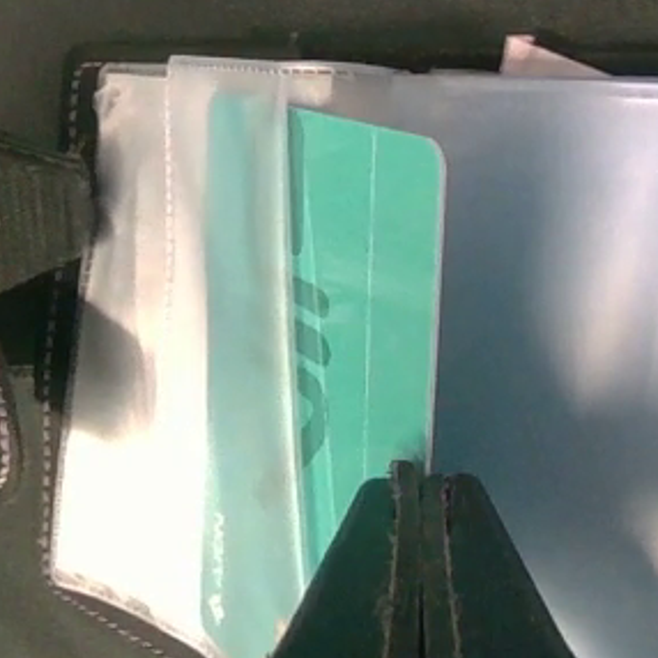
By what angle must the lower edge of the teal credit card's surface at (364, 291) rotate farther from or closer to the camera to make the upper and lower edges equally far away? turn it 9° closer to the camera
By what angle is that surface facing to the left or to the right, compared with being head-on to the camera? 40° left
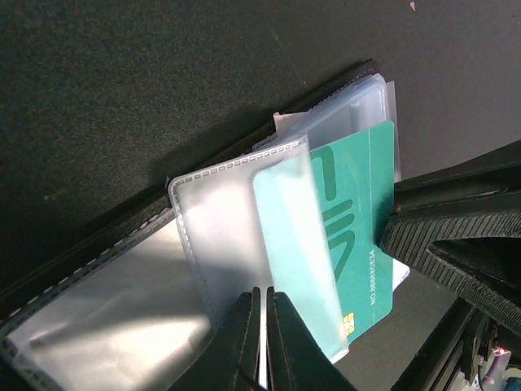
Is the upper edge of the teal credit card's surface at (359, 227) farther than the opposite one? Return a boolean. false
